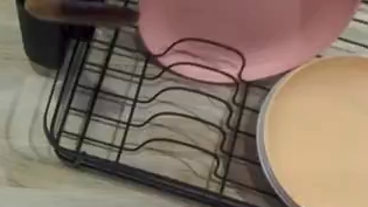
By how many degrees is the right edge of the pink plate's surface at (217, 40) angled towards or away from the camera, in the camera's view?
5° away from the camera
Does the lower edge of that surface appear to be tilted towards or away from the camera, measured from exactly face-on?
away from the camera
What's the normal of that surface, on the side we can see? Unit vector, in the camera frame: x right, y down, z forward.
x=0.02, y=0.47, z=-0.88
